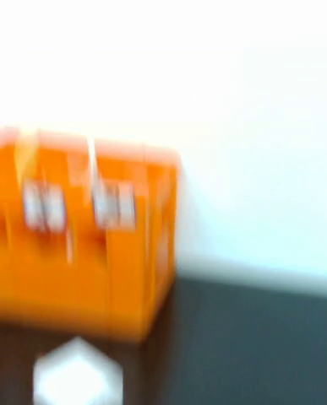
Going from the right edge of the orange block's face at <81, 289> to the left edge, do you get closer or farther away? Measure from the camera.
Farther away
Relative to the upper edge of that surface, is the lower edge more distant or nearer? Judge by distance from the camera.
More distant
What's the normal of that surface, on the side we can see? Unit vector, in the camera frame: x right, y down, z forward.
[-0.25, 0.39, -0.89]
